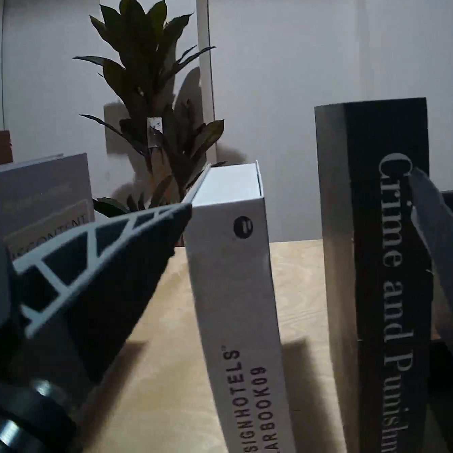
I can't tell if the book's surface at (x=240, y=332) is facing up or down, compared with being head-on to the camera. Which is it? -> down
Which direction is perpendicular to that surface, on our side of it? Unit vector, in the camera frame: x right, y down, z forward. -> x=-0.05, y=0.32, z=-0.95
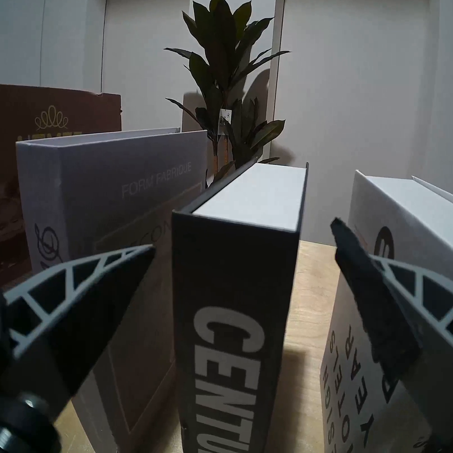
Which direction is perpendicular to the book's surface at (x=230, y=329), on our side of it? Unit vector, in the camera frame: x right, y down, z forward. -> x=-0.29, y=0.38, z=-0.88
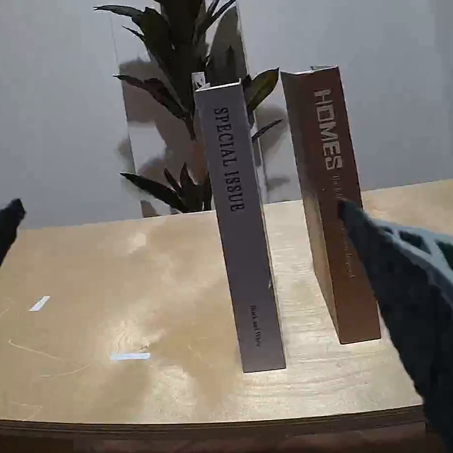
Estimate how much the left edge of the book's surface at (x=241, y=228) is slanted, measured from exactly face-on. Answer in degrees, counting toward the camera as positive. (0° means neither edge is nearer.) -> 0
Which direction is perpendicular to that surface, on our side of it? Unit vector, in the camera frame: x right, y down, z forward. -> x=-0.03, y=0.33, z=-0.94
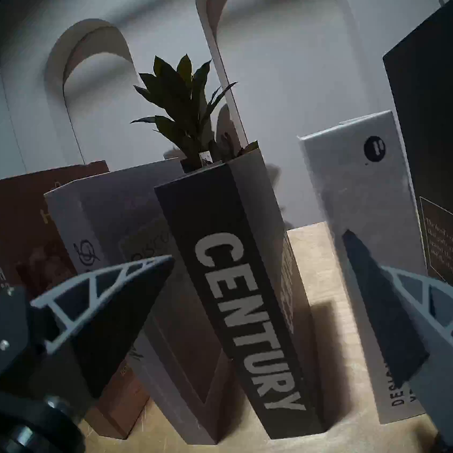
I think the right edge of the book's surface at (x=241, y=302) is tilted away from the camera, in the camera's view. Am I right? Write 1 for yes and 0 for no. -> 0
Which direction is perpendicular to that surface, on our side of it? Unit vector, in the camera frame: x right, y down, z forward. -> x=-0.21, y=0.34, z=-0.91
